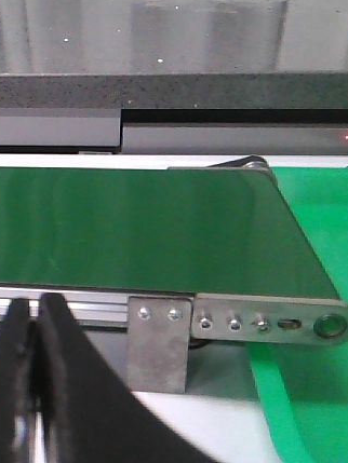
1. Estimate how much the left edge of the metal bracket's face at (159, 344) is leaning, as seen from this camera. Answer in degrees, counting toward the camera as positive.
2
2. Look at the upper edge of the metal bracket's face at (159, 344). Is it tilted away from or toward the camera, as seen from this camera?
toward
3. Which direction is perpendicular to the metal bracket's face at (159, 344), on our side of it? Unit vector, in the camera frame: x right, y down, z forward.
(0.07, 0.53, -0.85)
